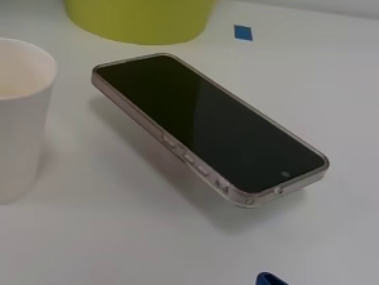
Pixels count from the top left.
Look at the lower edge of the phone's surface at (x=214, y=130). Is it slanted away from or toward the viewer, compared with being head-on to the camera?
Toward.
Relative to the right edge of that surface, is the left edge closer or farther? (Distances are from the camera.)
Closer.
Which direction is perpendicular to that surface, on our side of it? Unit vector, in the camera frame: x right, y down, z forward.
(0.22, -0.80, -0.55)
